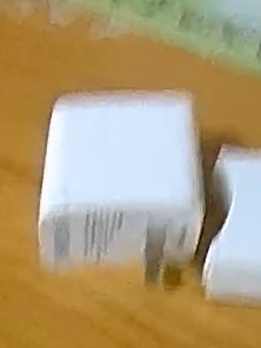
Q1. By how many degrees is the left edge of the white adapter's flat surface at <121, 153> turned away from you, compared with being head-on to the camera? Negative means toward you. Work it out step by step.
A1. Normal (right, down, forward): [0.02, -0.70, -0.72]
Result: -1

